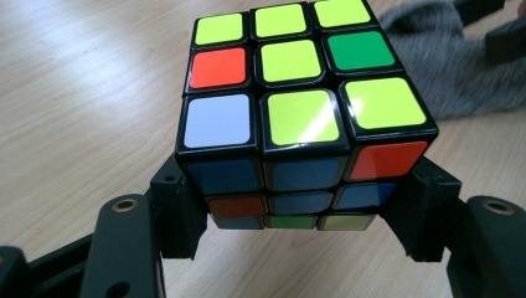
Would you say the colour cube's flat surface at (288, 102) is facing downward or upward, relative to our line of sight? up
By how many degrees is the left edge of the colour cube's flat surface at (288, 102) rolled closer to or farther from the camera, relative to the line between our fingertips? 7° farther
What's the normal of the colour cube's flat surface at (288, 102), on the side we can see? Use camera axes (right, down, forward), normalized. [-0.11, -0.50, -0.86]
